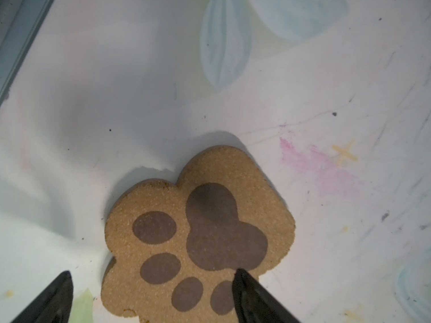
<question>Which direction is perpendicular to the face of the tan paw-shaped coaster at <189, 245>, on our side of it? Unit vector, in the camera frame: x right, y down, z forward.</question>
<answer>(0.46, 0.21, -0.87)</answer>
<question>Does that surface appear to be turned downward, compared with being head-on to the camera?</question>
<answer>yes</answer>
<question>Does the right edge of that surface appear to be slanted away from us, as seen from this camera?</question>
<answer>yes</answer>
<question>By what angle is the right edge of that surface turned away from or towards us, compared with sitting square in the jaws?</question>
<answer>away from us by 10°</answer>
